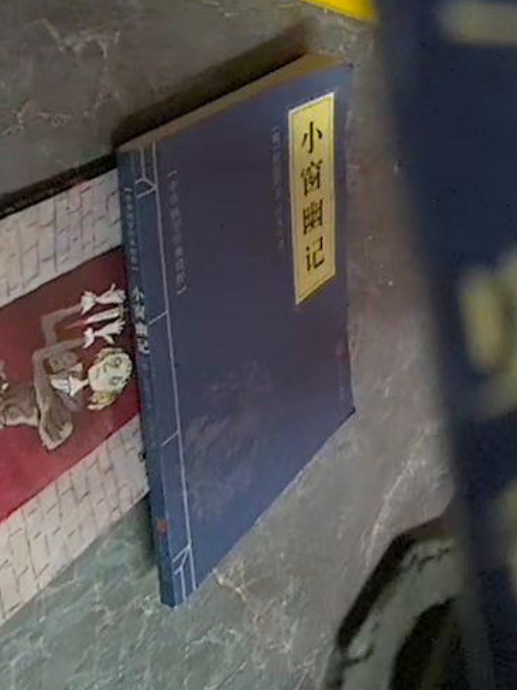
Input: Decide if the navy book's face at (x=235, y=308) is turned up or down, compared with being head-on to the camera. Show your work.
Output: Normal (right, down, forward): [0.78, 0.23, -0.58]
Result: down
